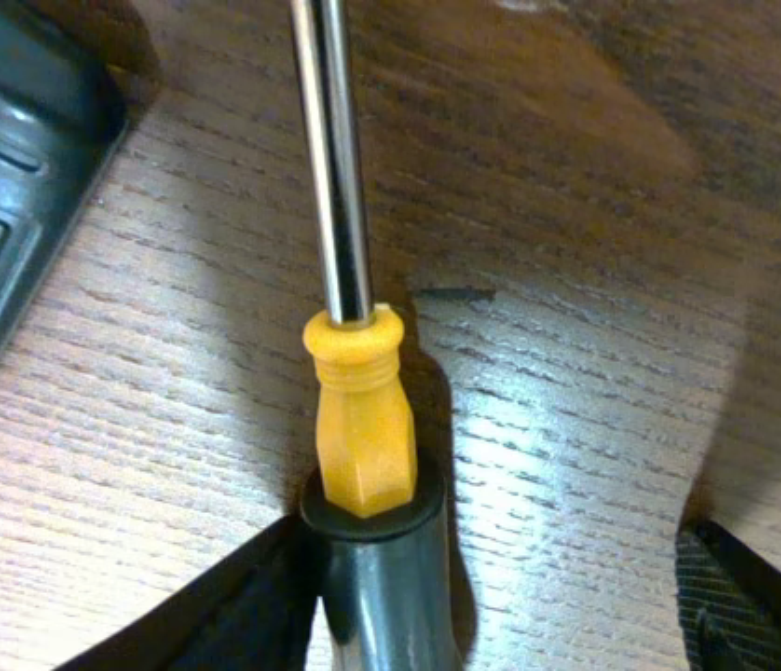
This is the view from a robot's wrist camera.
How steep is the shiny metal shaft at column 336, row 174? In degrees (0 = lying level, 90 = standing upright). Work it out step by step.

Ends: upper column 316, row 0; lower column 354, row 326
Axis, lower to upper (right, down, forward): (-0.09, -0.93, -0.36)
Up: (-0.16, 0.52, -0.84)
Result: 10°

